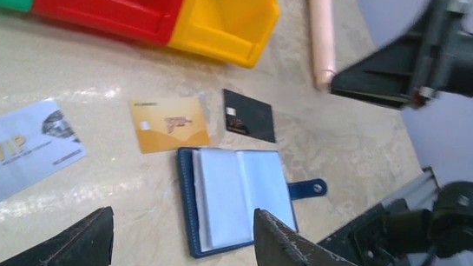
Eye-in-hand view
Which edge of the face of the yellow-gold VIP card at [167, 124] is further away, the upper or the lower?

Upper

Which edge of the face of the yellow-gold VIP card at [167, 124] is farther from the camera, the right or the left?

Right

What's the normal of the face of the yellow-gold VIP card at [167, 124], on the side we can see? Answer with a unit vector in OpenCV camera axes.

(0.67, -0.32, -0.67)

